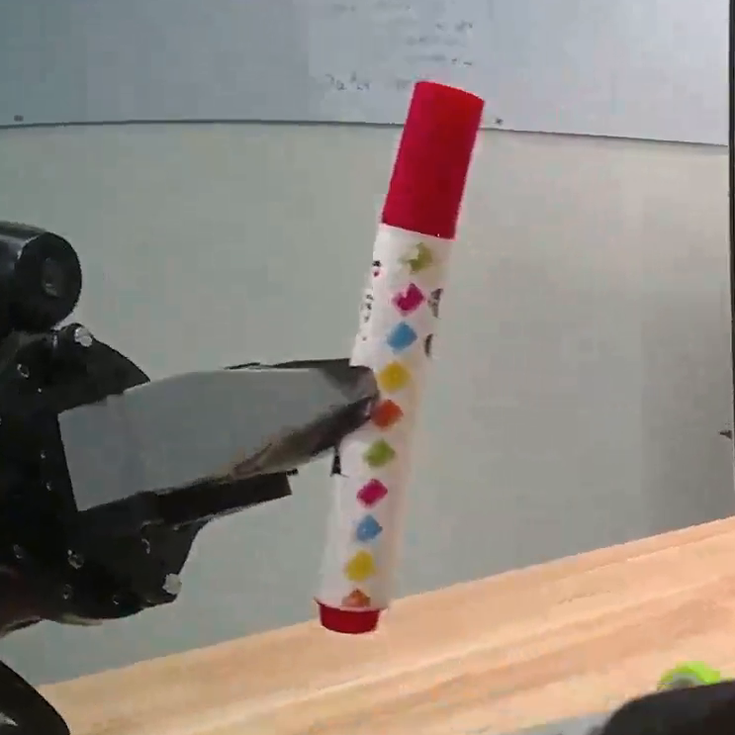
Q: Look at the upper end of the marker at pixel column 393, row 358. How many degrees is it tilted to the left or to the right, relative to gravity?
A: 14° right.
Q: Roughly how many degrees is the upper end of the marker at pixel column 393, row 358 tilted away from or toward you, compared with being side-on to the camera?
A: 6° toward.
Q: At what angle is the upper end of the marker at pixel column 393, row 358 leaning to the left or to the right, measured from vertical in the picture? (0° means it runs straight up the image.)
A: 10° right.
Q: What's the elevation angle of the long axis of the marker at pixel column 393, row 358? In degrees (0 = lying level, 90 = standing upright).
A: 76°.
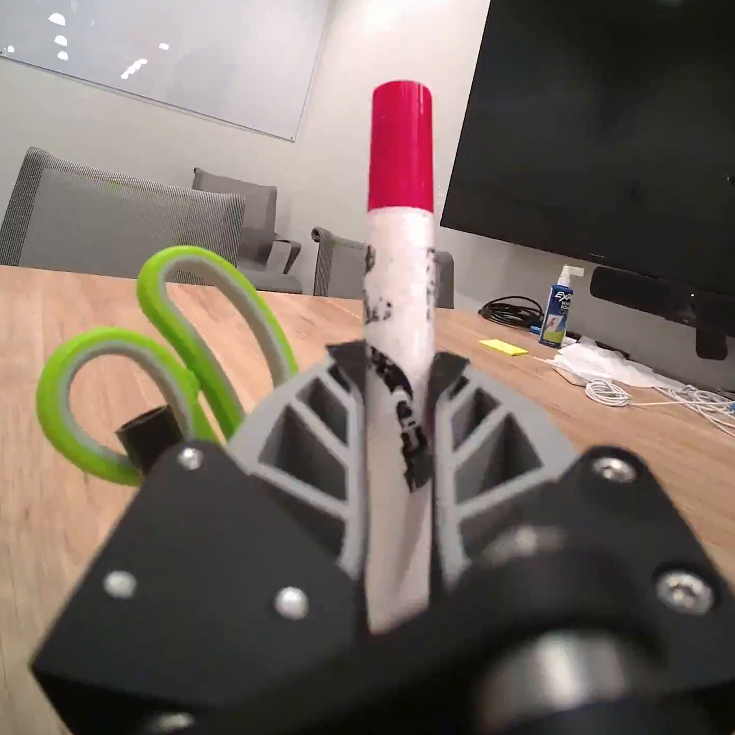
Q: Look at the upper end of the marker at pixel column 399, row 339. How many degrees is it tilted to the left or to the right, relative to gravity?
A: 15° left.
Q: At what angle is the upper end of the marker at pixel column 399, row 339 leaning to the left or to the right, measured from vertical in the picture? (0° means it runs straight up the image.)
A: 1° left.
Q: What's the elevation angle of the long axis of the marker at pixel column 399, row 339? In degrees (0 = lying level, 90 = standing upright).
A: 69°.
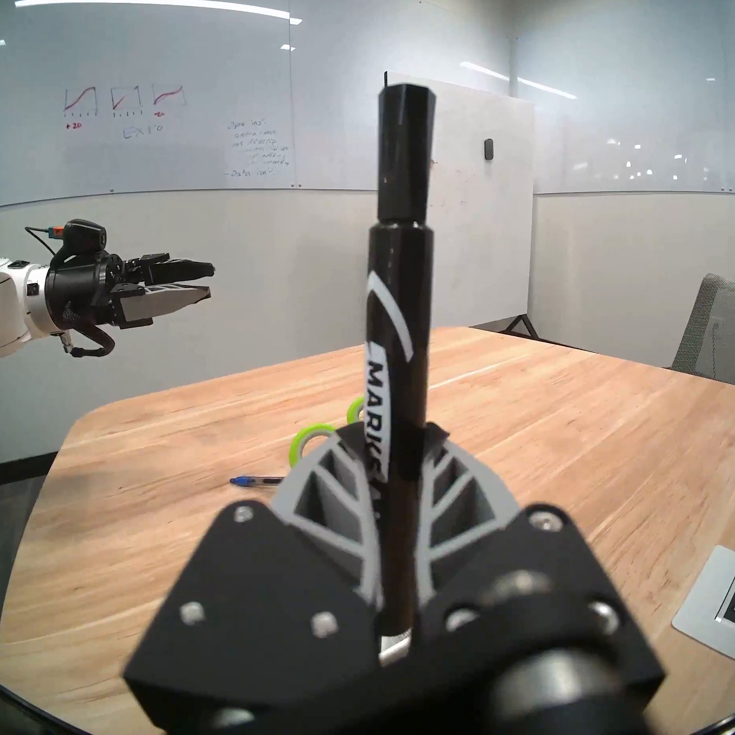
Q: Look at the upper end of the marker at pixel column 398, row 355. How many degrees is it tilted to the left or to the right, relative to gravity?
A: 2° right.
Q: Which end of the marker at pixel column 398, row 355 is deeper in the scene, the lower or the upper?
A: Lower.
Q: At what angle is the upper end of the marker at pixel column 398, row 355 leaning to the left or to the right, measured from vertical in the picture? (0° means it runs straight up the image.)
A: 1° right.
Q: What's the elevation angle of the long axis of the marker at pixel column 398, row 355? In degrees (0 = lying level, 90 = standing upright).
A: 85°.
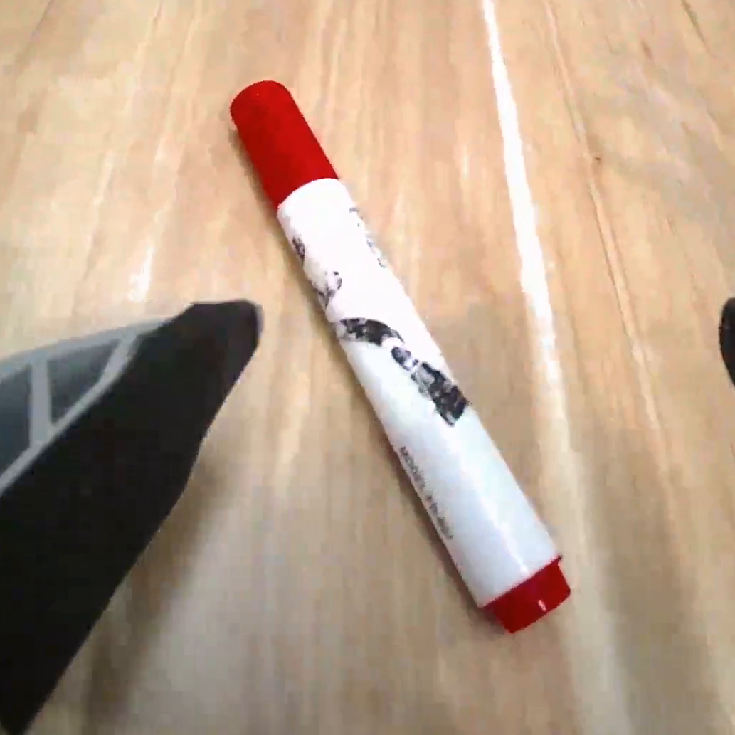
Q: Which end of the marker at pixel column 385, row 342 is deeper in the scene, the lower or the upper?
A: Upper.
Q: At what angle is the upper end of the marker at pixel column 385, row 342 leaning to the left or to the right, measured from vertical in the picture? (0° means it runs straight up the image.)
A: 29° left.
